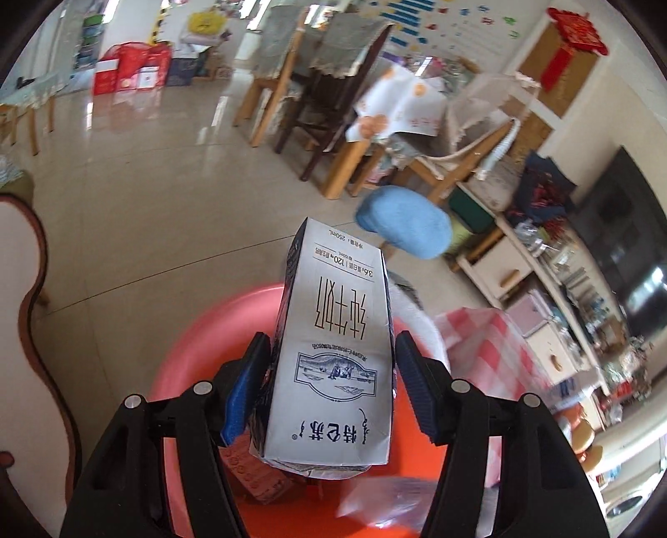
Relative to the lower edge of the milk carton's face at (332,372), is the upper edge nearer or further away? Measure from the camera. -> further away
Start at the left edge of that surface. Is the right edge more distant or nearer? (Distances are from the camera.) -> more distant
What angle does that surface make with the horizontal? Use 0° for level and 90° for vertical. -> 4°
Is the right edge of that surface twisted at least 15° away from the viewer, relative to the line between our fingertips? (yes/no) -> yes
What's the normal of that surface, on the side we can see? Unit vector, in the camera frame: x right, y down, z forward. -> [0.41, -0.57, -0.71]
